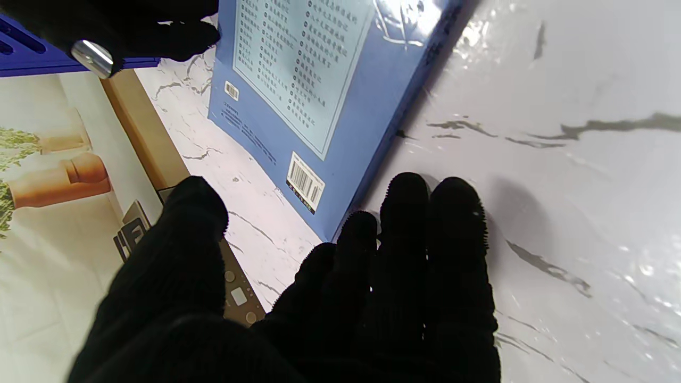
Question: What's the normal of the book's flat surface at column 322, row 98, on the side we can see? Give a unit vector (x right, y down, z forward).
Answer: (-0.68, 0.31, -0.66)

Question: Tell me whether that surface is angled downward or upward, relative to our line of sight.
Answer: downward

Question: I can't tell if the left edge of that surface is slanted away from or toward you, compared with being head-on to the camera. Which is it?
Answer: away from me

